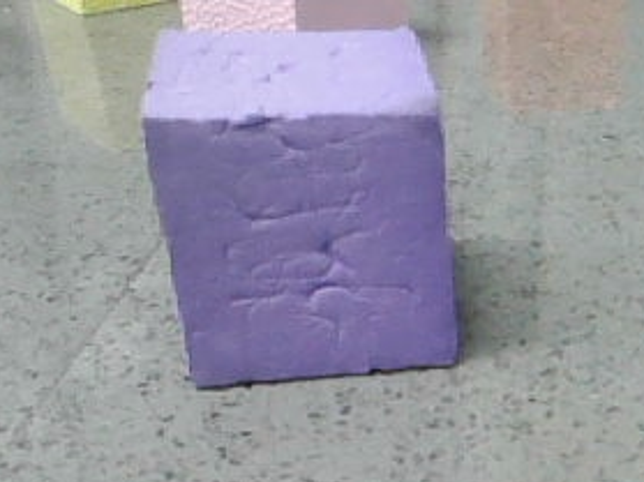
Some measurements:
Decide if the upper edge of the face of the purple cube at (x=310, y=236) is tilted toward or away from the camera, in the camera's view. Toward the camera
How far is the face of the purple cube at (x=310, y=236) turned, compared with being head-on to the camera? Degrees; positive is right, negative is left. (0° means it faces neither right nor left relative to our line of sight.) 2
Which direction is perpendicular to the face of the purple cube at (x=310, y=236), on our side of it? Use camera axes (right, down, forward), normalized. x=0.04, y=0.38, z=-0.92
